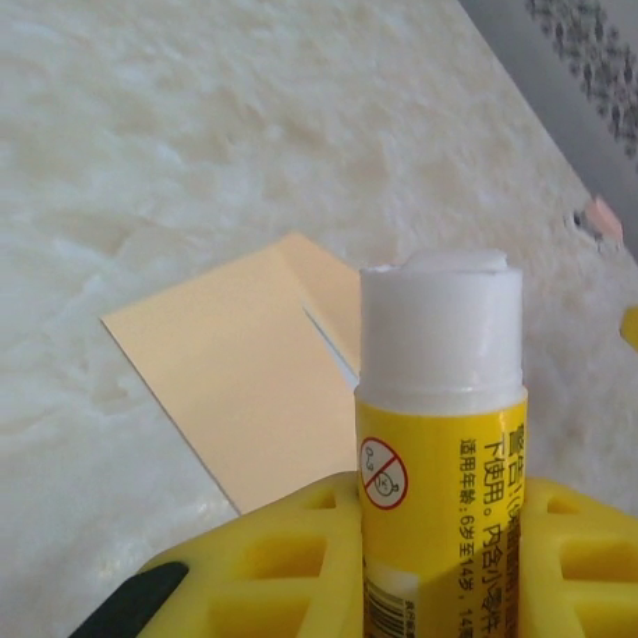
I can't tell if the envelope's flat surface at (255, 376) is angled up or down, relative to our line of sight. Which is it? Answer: up
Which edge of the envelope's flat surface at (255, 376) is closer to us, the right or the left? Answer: the left edge
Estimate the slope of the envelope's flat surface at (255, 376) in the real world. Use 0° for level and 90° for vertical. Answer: 0°
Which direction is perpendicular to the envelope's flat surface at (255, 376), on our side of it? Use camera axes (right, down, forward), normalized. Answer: (0.44, -0.39, -0.81)
